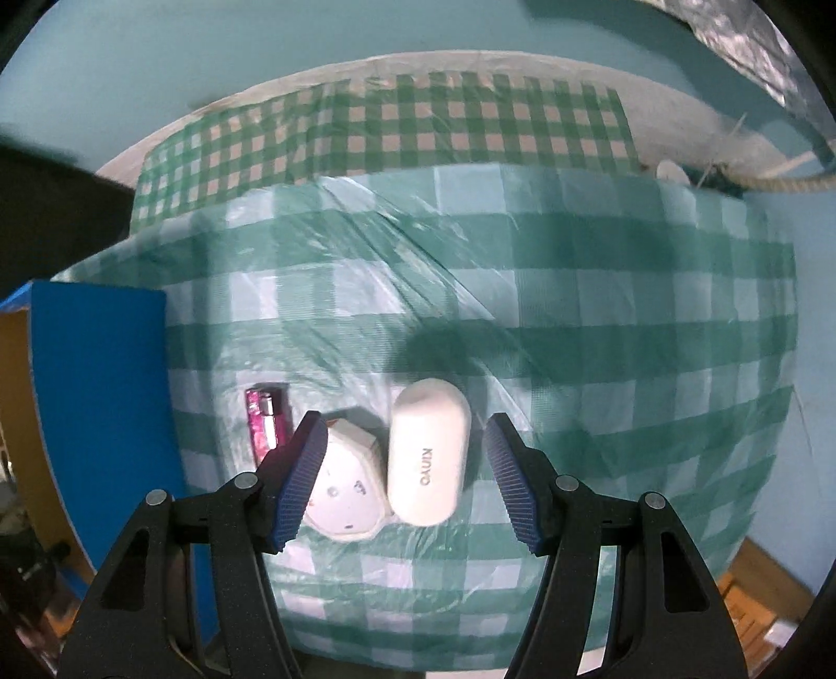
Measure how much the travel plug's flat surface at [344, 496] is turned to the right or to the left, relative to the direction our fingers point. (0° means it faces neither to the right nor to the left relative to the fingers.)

To the left by 8 deg

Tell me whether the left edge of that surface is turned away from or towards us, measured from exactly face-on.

Away from us

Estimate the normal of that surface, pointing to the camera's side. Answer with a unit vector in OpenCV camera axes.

(-0.09, 0.05, -0.99)

